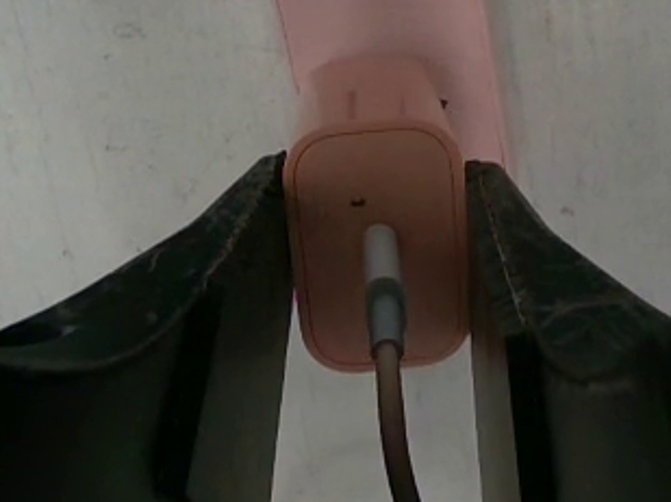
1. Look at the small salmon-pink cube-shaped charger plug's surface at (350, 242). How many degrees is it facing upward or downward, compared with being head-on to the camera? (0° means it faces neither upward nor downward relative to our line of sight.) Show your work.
Normal (right, down, forward): (-0.09, 0.40, -0.91)
Result: 23 degrees downward
